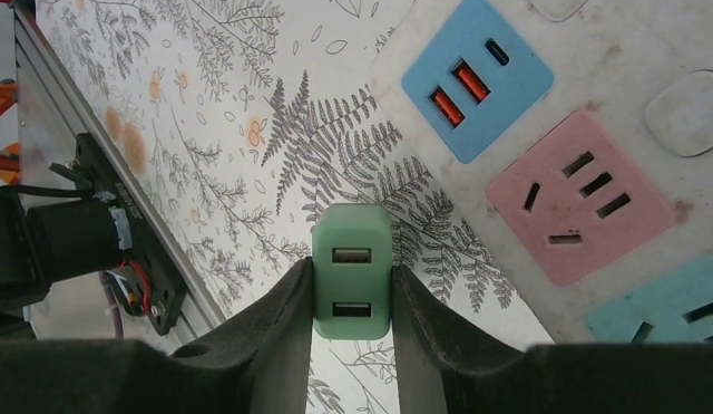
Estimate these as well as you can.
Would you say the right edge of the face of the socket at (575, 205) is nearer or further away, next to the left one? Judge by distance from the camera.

Nearer.

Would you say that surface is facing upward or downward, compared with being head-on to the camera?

Downward.

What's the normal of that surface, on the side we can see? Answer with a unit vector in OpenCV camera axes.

[-0.67, 0.18, -0.72]

